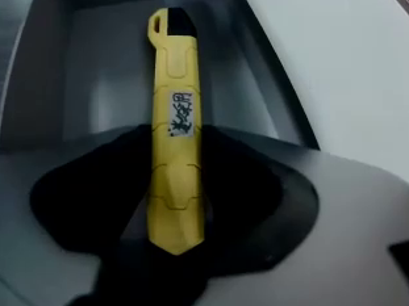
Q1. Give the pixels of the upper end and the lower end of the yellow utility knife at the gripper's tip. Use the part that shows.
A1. (176, 8) and (175, 254)

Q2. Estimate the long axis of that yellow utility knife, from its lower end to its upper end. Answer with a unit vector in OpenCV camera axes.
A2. [-0.02, -0.99, -0.12]

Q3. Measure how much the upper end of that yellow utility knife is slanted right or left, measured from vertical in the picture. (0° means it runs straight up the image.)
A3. 0 degrees

